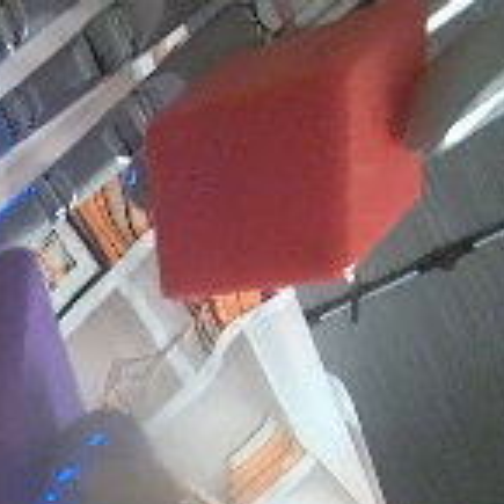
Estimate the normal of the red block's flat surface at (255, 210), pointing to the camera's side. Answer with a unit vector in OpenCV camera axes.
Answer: [-0.30, 0.30, -0.90]
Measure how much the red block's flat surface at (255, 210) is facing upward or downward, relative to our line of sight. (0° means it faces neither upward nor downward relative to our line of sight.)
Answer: down by 17 degrees
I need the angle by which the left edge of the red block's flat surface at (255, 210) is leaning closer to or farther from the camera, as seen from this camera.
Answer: farther by 18 degrees
